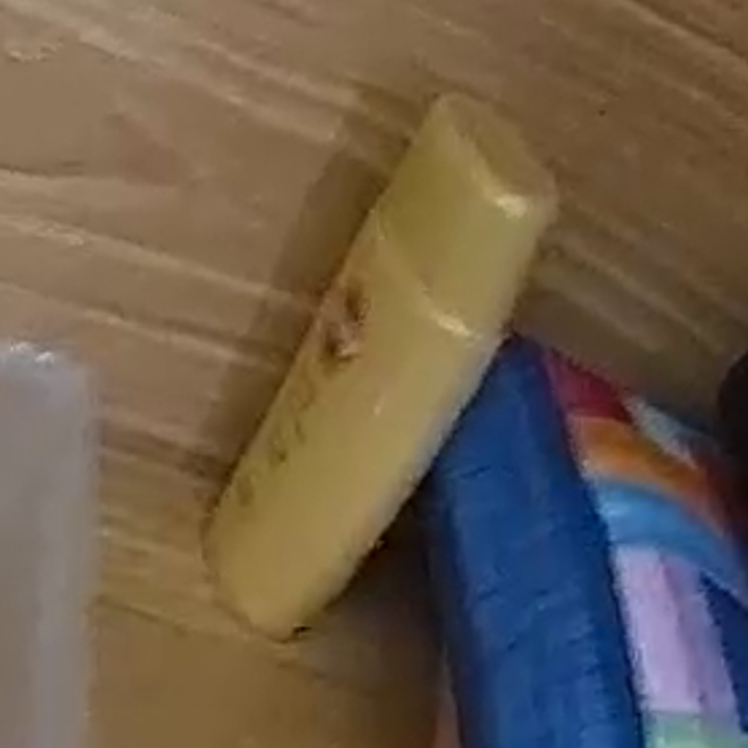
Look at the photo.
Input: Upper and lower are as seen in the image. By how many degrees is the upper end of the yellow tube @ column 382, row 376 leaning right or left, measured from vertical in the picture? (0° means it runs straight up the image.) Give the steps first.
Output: Ends: upper column 505, row 120; lower column 240, row 624
Result: 28 deg right
